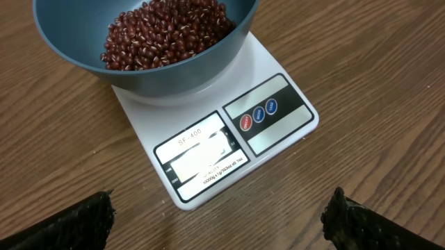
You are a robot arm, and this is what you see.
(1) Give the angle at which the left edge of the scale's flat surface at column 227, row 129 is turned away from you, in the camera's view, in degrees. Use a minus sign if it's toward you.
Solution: -1
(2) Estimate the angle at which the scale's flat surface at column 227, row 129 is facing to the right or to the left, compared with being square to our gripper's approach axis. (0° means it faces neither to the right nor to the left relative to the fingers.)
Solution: 0 deg
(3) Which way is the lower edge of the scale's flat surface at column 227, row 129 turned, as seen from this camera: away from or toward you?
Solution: Toward me
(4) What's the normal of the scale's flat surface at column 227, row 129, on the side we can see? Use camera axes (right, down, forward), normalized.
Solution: (-0.01, -0.29, -0.96)
